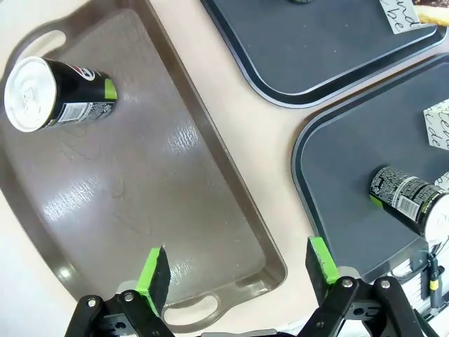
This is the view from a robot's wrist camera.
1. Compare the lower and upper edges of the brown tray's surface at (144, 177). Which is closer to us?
Upper
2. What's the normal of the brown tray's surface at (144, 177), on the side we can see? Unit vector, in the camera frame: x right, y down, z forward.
x=0.03, y=0.24, z=-0.97
